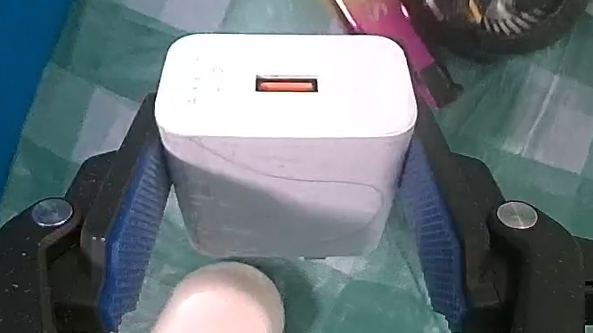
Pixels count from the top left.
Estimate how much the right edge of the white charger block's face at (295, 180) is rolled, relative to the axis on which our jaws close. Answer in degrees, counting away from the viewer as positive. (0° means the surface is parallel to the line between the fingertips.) -2
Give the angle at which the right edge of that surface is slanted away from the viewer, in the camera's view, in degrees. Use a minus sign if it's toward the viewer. -1
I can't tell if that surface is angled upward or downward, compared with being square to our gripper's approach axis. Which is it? Downward.
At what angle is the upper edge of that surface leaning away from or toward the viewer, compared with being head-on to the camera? 56 deg toward the viewer.
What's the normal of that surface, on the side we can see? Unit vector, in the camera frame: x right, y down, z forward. [-0.01, 0.82, -0.57]
